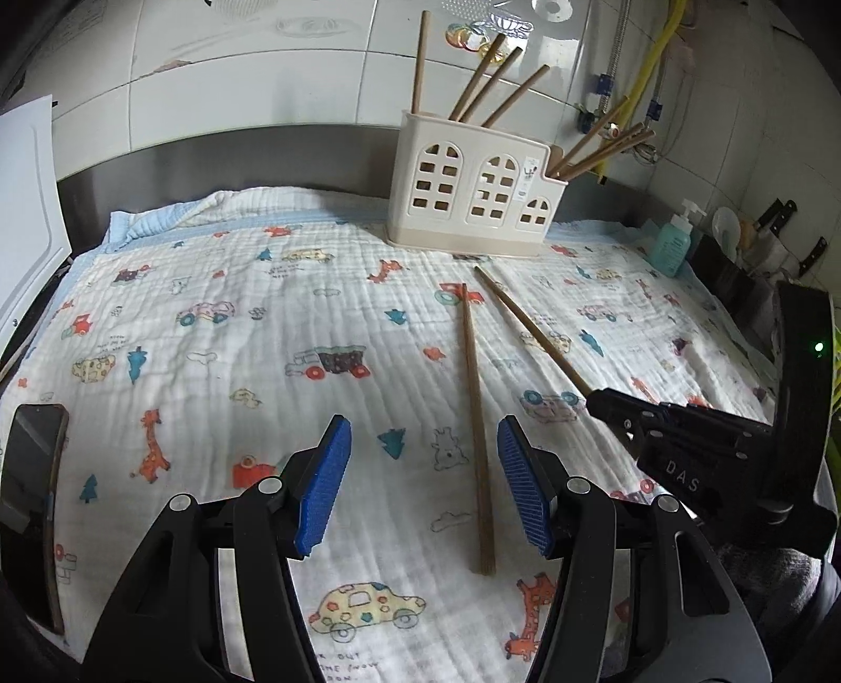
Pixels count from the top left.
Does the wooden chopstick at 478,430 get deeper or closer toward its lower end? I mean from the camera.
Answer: Closer.
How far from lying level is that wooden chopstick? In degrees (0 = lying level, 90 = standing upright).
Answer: 1°.
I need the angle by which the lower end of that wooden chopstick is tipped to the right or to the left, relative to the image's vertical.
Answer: 5° to the right.
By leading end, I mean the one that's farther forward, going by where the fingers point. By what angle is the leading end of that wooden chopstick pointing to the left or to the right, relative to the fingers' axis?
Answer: 1° to the right.
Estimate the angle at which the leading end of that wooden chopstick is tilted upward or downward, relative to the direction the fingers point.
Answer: 29° upward.
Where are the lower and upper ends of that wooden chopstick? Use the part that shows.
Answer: 488,575 and 461,283
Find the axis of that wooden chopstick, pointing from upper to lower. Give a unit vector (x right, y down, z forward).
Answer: x=-0.02, y=0.70, z=-0.71
